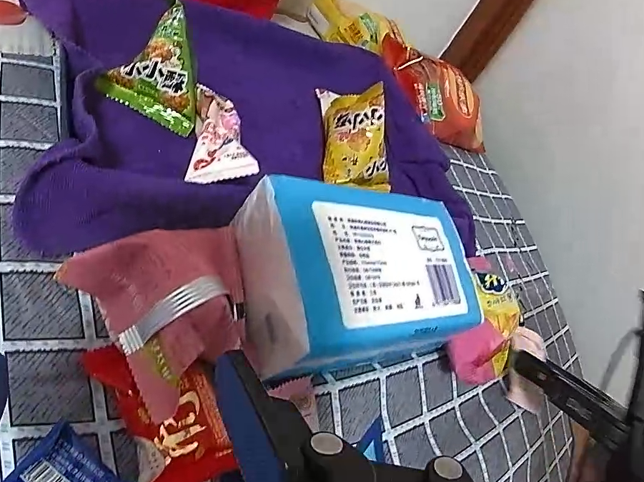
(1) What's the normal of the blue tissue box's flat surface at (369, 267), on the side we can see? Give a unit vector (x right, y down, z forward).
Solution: [0.59, -0.45, -0.67]
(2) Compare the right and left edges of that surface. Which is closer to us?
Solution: left
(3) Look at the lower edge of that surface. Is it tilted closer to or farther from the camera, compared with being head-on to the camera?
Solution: closer
